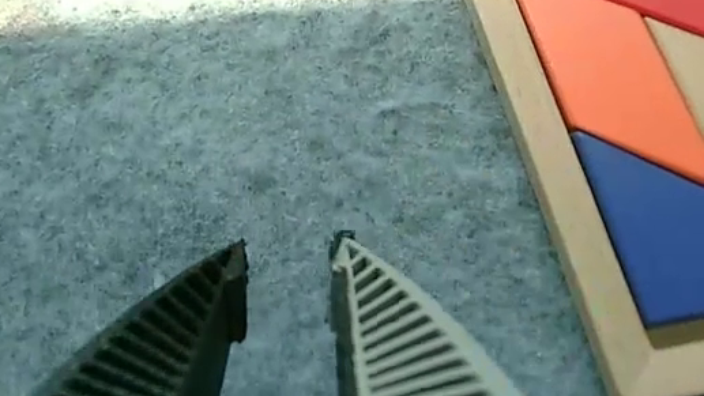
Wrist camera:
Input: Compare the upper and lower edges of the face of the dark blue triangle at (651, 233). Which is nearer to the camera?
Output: lower
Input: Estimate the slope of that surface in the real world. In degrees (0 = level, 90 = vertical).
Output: 2°
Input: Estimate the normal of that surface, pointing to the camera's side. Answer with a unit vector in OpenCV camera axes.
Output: [-0.11, -0.27, -0.96]
